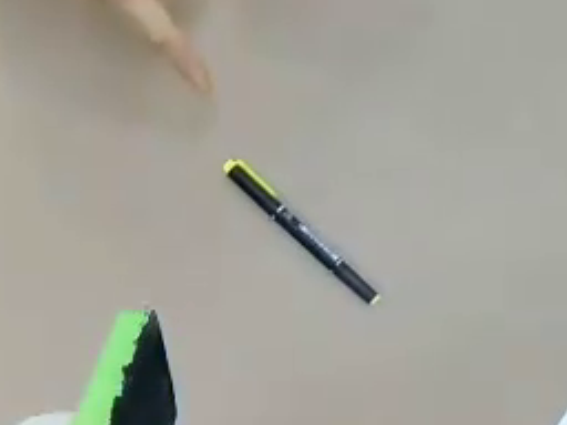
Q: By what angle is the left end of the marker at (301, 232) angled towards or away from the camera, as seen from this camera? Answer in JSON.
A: {"direction": "away", "degrees": 7}
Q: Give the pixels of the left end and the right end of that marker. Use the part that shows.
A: (228, 161) and (375, 301)
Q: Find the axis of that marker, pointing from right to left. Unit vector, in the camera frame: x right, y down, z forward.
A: [-0.71, -0.69, 0.15]
